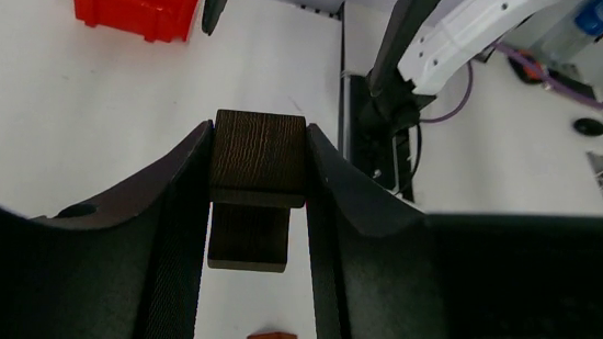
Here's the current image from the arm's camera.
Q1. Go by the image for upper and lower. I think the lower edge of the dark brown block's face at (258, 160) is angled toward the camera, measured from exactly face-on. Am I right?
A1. Yes

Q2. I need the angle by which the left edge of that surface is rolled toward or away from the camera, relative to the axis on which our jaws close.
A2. Toward by 4 degrees

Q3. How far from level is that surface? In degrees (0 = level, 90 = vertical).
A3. 14 degrees

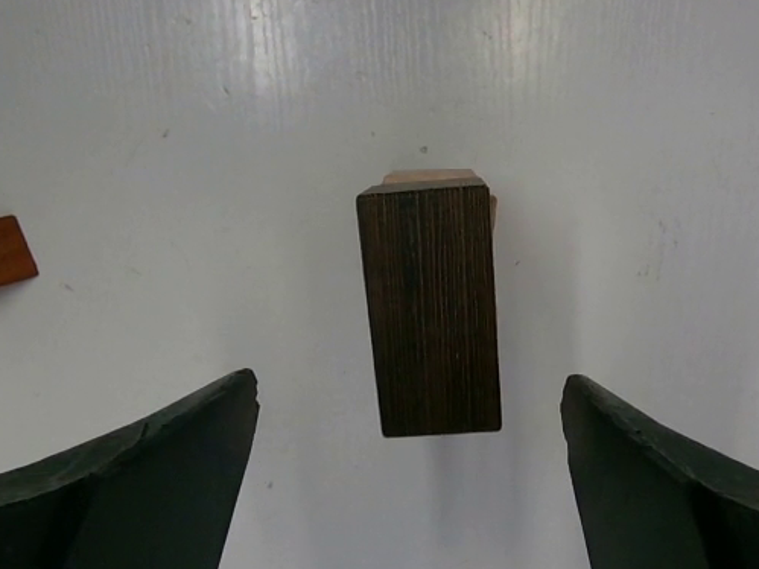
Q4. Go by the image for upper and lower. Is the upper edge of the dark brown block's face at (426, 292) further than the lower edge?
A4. No

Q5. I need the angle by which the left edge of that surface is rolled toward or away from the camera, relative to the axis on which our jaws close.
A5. 0 degrees

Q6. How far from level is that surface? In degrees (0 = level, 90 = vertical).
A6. 1 degree

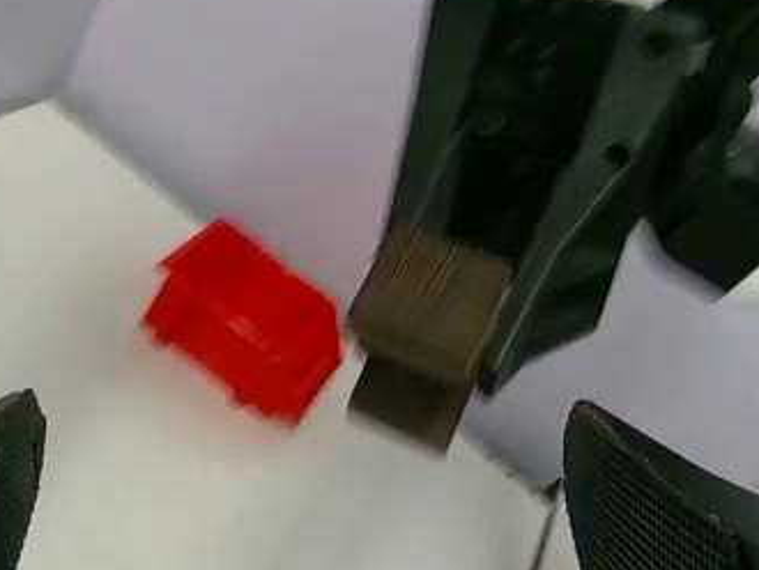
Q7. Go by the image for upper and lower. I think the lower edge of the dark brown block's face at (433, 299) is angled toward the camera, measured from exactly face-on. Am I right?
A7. Yes

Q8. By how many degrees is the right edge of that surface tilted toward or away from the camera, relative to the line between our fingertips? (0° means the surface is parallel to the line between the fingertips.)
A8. Toward by 4 degrees

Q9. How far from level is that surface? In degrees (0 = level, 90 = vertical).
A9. 37 degrees

